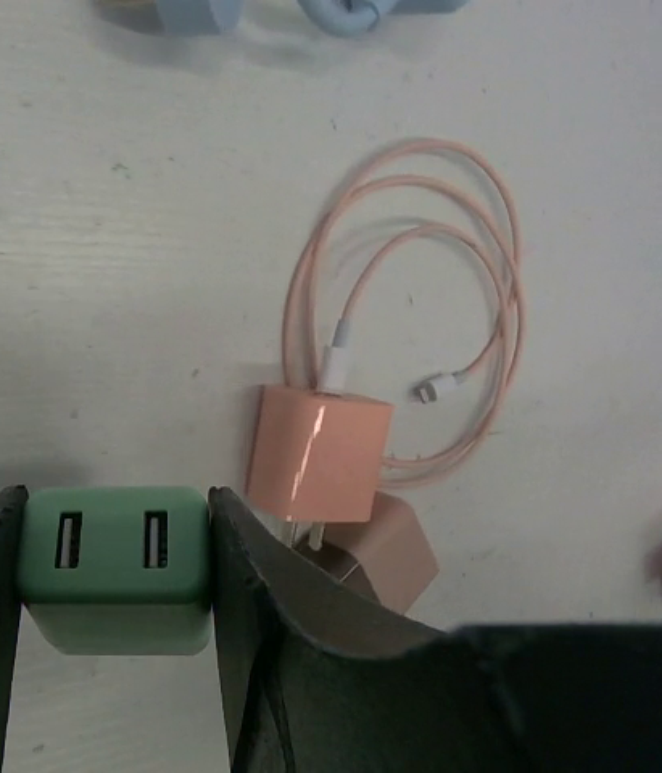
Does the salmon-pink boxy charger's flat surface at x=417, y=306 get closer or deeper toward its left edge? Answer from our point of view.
Closer
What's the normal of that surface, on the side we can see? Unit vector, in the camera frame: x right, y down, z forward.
x=0.65, y=0.12, z=-0.75
